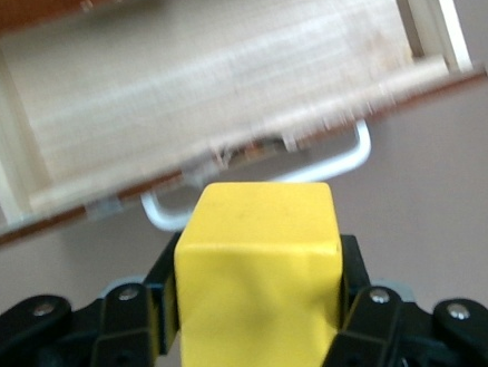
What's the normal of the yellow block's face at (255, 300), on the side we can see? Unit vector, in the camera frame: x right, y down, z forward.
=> x=-0.11, y=0.36, z=-0.93
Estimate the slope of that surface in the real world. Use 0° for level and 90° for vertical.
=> 11°
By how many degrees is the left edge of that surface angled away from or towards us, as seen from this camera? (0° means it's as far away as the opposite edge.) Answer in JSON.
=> {"direction": "away", "degrees": 6}
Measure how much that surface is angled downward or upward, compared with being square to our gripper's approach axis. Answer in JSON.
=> {"direction": "down", "degrees": 4}
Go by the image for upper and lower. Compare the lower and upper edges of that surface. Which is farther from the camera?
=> Lower
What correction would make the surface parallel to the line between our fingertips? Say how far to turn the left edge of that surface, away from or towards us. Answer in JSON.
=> {"turn": "towards", "degrees": 1}
